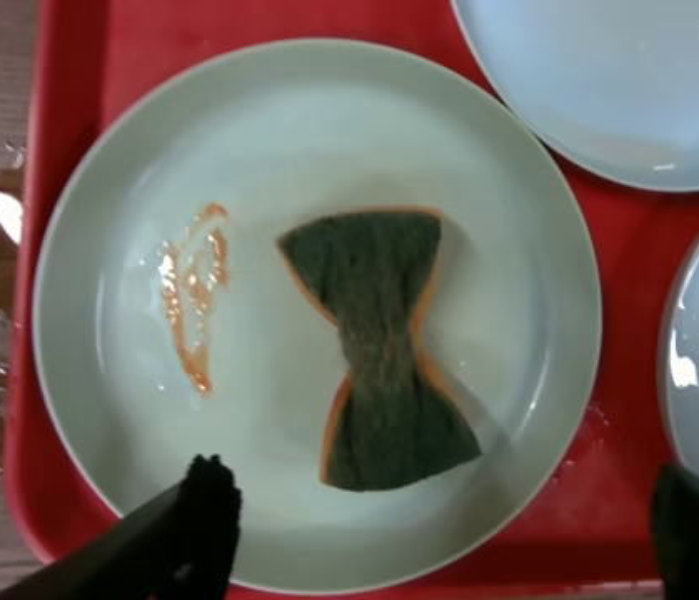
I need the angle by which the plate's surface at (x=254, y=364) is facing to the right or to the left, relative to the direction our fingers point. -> right by 12°
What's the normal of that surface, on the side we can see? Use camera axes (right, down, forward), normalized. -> [0.02, 0.01, -1.00]
